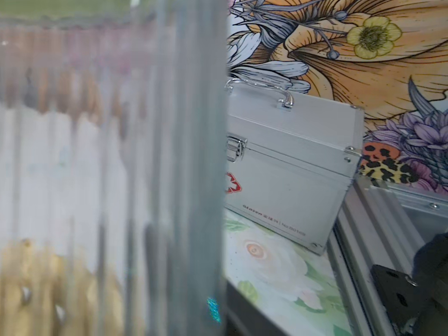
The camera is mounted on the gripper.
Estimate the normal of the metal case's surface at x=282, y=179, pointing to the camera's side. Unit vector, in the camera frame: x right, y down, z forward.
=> x=-0.22, y=0.48, z=-0.85
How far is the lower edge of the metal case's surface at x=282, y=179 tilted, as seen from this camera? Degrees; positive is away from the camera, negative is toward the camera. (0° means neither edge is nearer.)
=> 30
